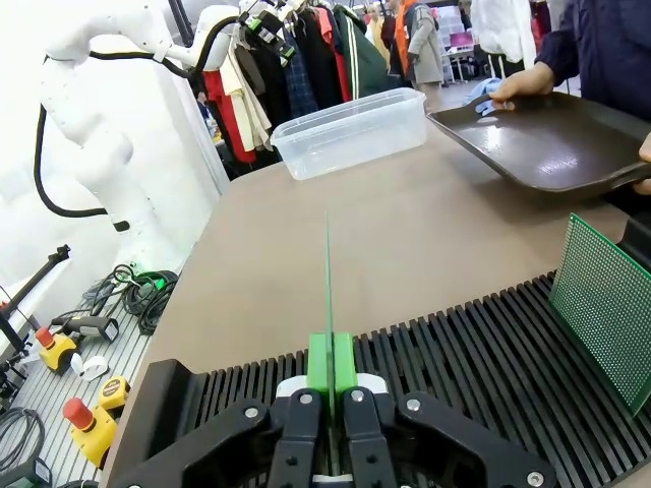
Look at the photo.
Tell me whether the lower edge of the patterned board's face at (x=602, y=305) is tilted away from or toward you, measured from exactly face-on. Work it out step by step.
Normal (right, down, forward): x=-1.00, y=0.09, z=-0.03
Result: Away.
